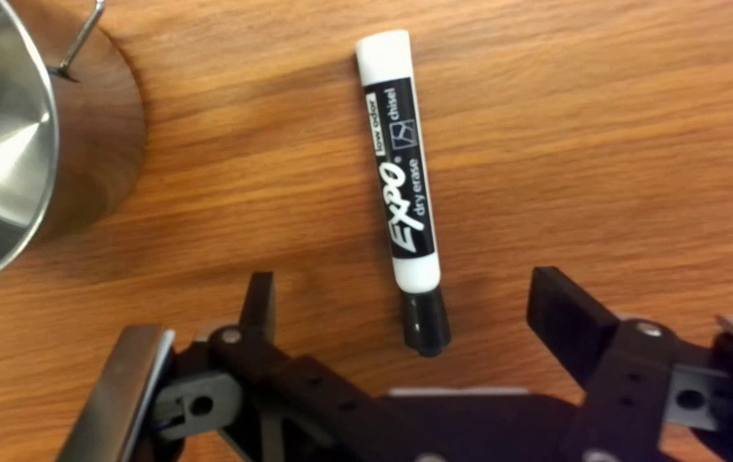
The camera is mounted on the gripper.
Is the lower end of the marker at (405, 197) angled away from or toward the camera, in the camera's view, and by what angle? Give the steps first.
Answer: Ends: lower (431, 356); upper (378, 33)
Axis, upper to lower (right, down, forward): (0.18, 0.95, 0.26)
Result: away by 14°
